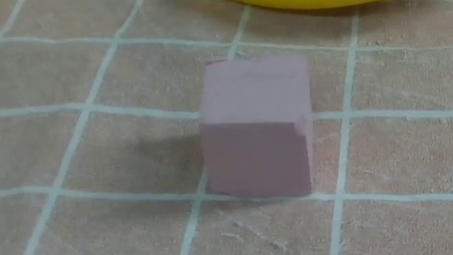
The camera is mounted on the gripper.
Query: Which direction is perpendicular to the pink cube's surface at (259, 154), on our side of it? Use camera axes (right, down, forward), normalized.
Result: (-0.12, 0.68, -0.73)
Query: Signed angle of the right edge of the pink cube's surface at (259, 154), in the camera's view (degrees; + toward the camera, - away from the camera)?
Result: 8
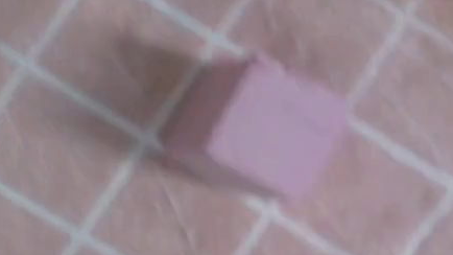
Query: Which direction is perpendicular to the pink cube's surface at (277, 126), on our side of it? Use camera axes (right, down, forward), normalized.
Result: (0.41, 0.00, -0.91)
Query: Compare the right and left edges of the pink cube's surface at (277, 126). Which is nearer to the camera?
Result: left
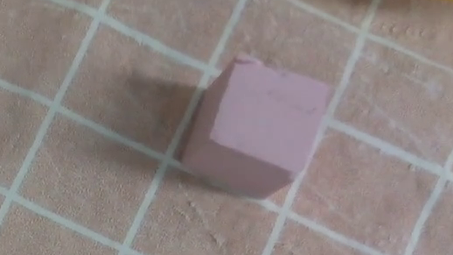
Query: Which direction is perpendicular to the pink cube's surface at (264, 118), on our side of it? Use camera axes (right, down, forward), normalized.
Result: (0.33, -0.33, -0.88)
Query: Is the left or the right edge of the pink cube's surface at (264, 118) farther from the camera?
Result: right
